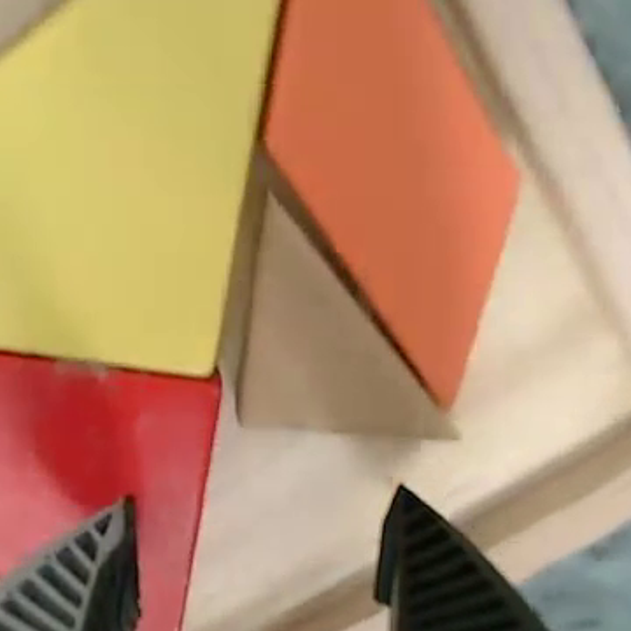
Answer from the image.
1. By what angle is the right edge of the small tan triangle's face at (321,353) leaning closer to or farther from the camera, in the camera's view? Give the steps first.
Normal (right, down, forward): x=0.07, y=0.42, z=-0.90
Result: 5 degrees farther from the camera
